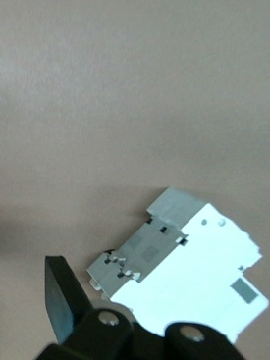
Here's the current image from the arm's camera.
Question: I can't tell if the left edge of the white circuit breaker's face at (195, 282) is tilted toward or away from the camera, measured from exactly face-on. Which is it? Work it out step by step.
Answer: Normal (right, down, forward): x=0.44, y=0.21, z=-0.87
Result: toward the camera

